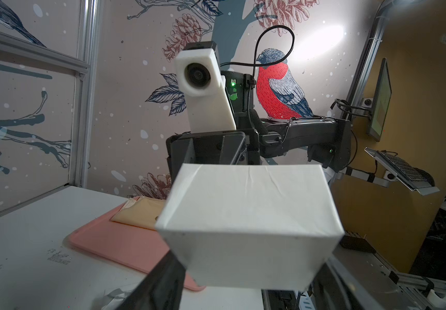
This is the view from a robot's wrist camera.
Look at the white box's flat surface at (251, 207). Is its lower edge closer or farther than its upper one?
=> closer
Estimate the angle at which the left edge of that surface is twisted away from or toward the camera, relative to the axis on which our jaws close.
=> 2 deg away from the camera
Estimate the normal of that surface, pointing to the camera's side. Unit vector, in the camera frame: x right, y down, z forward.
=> x=-0.13, y=-0.70, z=-0.70
